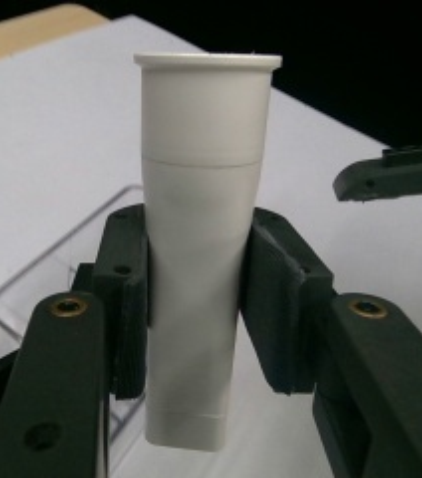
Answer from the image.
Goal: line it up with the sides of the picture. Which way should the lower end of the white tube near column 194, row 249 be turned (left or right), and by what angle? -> turn it right by 3°
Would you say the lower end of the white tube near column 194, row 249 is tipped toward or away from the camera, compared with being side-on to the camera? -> away from the camera
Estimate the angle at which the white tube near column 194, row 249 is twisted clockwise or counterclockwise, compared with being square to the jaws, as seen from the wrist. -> clockwise by 2°
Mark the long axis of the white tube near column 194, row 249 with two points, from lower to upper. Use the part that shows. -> column 183, row 448 and column 205, row 53
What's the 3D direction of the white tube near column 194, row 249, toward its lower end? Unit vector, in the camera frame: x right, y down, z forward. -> x=-0.06, y=0.94, z=0.32
